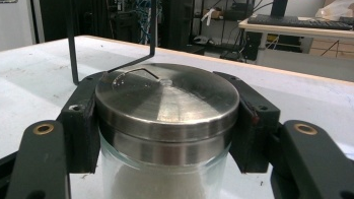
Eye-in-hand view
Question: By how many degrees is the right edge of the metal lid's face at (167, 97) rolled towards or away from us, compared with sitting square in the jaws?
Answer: 0°

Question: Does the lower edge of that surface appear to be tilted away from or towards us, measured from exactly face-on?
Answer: towards

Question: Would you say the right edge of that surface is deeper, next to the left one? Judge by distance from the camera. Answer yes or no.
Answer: yes

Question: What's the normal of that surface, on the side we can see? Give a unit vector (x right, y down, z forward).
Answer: (0.09, -0.86, -0.50)

